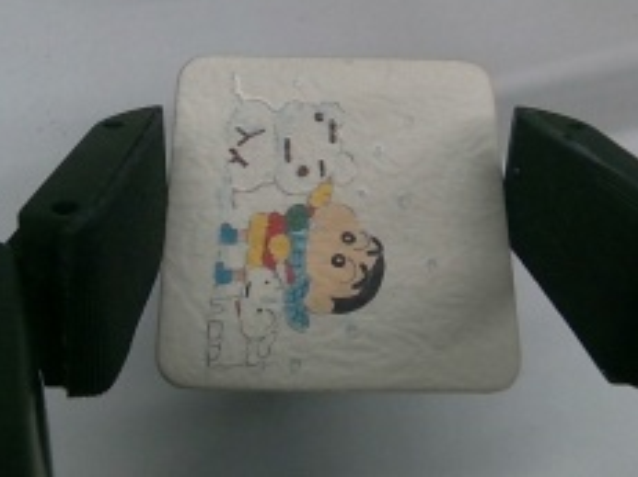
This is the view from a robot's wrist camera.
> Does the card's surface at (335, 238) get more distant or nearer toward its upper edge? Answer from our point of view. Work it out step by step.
Normal (right, down, forward): (0.08, -0.21, -0.97)
Result: more distant
